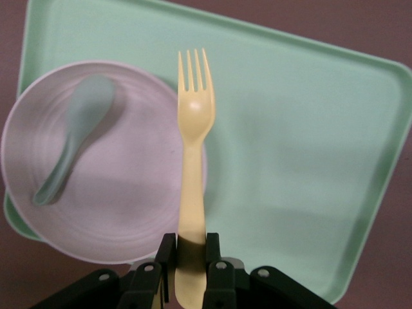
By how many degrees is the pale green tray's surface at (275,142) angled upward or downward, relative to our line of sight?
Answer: 7 degrees down.
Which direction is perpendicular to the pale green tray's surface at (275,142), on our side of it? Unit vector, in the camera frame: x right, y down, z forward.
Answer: [-0.04, 0.16, -0.99]
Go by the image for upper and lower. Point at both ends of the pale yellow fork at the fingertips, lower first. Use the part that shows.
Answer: (191,308) and (196,48)
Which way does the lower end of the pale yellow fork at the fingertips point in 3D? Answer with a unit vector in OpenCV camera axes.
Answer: [-0.02, 1.00, -0.06]
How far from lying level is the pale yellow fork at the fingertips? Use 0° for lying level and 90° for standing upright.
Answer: 12 degrees.
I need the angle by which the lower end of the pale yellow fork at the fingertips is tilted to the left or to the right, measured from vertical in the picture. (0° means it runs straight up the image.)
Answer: 1 degree left.
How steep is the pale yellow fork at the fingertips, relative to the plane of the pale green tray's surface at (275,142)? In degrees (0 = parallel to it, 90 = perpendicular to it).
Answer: 13 degrees.
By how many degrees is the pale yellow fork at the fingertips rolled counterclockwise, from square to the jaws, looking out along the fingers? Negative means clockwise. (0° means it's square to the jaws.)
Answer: -2
